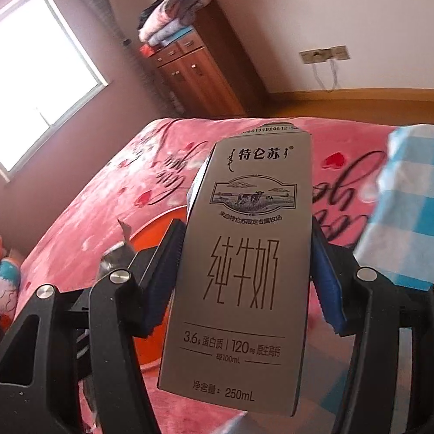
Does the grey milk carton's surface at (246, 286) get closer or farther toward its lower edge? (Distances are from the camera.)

Closer

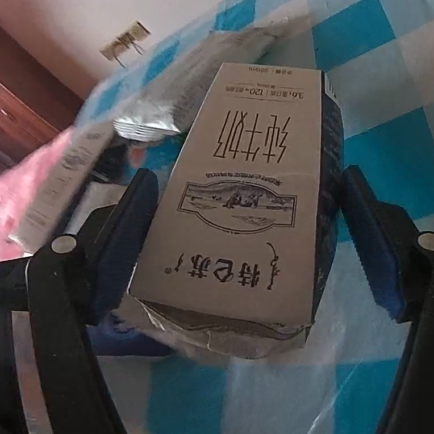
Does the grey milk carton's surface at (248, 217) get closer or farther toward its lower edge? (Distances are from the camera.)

Closer

